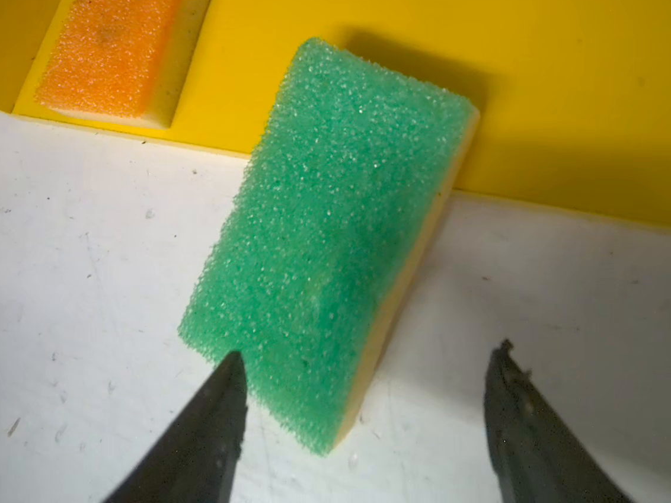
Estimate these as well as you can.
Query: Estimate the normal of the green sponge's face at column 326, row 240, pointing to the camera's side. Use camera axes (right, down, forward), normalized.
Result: x=-0.40, y=0.05, z=-0.92
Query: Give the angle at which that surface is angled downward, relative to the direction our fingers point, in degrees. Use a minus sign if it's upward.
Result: -38
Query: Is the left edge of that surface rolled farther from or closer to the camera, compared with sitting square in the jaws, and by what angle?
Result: Farther from the camera by 20°
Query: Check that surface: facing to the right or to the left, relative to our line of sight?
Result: To the left
